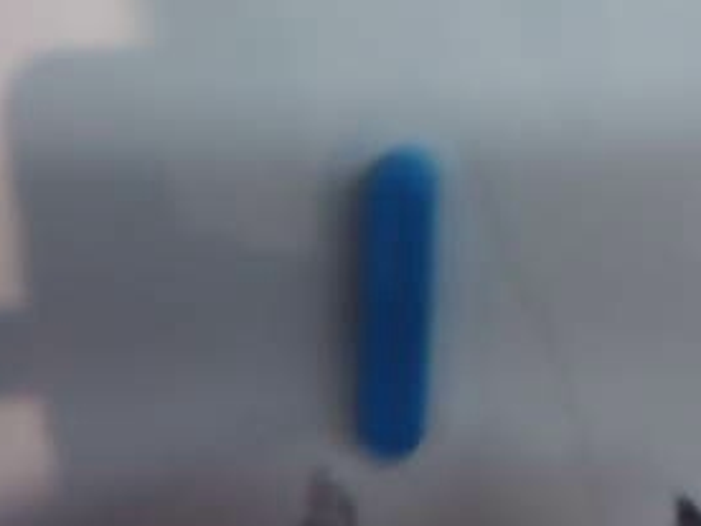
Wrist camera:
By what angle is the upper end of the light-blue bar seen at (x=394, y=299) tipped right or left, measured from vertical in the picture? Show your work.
Ends: upper (x=402, y=148); lower (x=385, y=458)
Result: Right by 3°.

